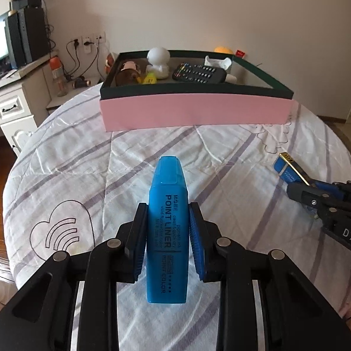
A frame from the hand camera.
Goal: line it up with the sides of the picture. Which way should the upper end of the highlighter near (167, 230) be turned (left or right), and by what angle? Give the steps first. Ends: upper (167, 156); lower (167, 303)
Result: 0 deg.
